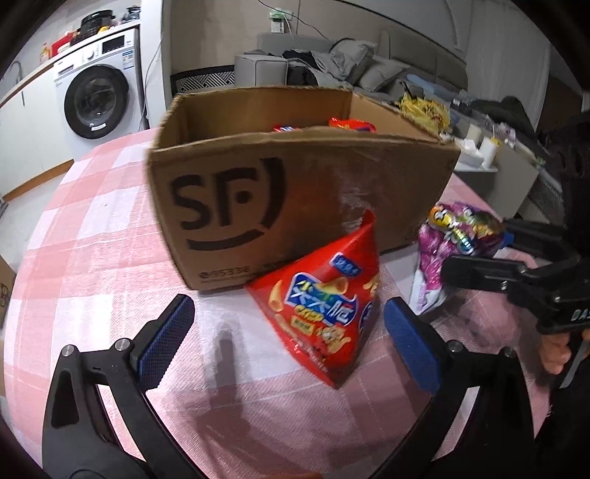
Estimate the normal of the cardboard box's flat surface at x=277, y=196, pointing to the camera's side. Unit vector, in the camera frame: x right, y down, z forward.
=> x=0.32, y=0.70, z=-0.64
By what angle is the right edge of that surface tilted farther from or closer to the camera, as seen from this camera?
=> 19 deg farther from the camera
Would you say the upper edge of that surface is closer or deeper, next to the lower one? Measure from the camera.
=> Closer
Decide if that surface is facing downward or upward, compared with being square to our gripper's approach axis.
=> Downward
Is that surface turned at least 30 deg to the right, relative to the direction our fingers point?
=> No
